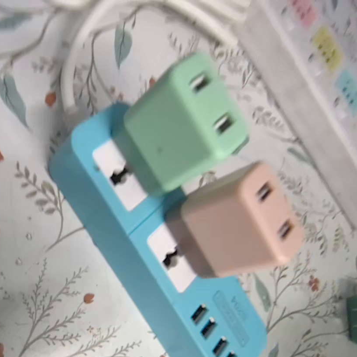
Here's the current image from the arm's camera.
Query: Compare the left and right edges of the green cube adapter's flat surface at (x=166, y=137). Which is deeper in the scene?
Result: left
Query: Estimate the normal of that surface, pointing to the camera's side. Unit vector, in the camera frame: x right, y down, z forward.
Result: [-0.50, 0.45, -0.74]
